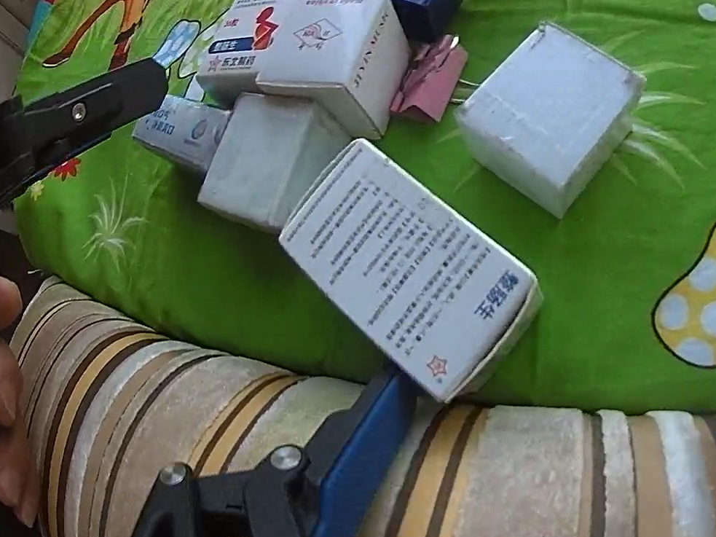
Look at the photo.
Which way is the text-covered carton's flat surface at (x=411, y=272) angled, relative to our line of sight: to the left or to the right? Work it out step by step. Normal (right, down, forward): (-0.44, -0.16, -0.88)
Result: to the left
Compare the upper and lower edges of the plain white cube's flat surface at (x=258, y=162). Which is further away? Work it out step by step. Normal (right, down, forward): (-0.41, -0.13, -0.90)
Result: the upper edge
